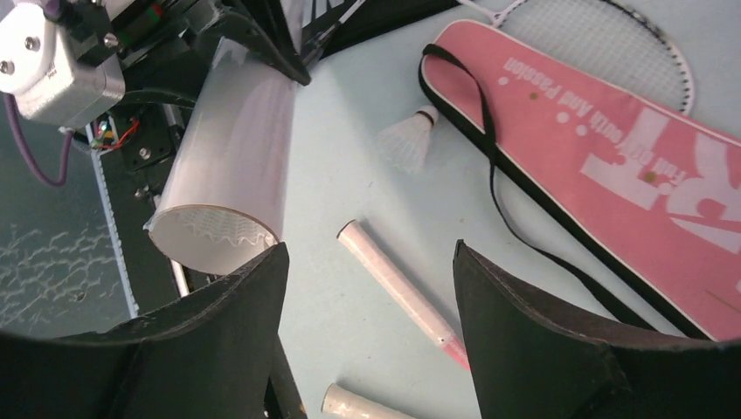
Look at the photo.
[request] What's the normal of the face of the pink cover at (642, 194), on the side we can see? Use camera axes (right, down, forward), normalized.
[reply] x=-0.13, y=-0.13, z=-0.98
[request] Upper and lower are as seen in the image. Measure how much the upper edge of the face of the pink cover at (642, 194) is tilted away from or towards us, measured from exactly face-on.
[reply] 11° away
